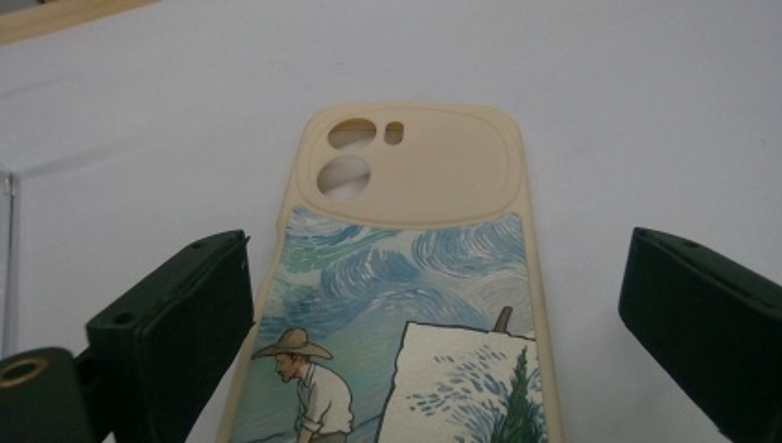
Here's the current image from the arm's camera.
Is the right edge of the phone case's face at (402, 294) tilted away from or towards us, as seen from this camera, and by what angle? 2° towards
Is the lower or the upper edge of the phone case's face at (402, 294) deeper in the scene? upper
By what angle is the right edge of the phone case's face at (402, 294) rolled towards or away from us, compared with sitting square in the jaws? 3° towards
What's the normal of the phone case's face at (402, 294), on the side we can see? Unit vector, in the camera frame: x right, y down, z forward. (-0.05, -0.57, -0.82)
